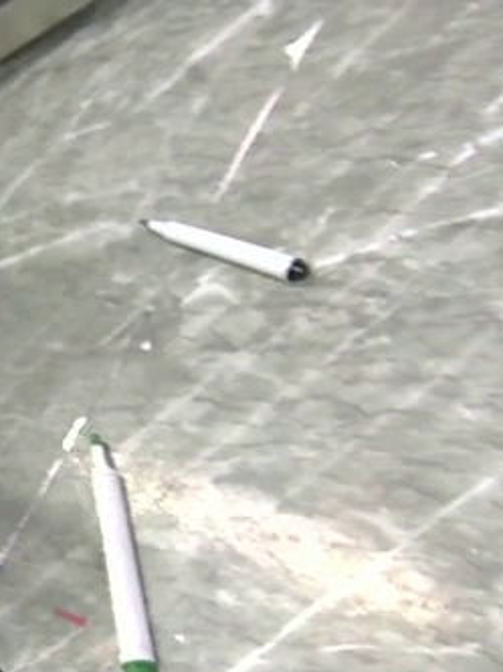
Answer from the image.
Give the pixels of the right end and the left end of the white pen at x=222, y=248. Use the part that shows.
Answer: x=310, y=275 and x=139, y=222
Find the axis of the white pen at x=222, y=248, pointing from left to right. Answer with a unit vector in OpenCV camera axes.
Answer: [0.77, 0.36, -0.52]
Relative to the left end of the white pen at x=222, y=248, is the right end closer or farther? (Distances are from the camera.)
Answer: closer
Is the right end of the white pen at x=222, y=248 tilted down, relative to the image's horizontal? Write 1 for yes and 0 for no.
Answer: 1
